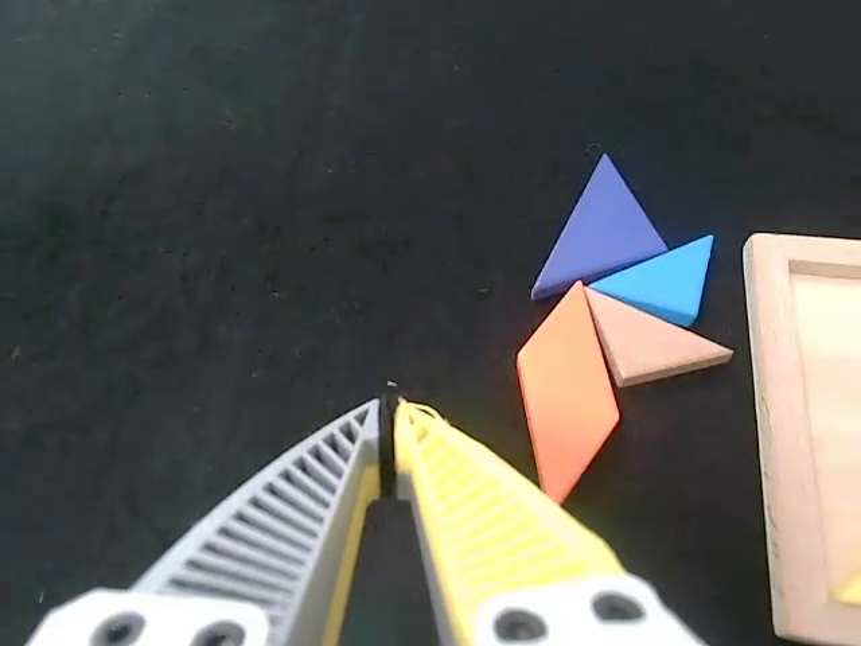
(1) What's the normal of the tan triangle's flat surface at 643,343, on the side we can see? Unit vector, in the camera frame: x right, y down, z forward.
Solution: (-0.03, -0.48, -0.88)
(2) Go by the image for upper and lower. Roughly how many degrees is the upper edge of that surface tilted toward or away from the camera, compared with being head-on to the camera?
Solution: 28 degrees away
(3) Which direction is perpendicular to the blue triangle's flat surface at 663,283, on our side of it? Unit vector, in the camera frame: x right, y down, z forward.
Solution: (-0.07, -0.49, -0.87)
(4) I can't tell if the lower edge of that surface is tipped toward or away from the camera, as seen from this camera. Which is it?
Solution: Toward
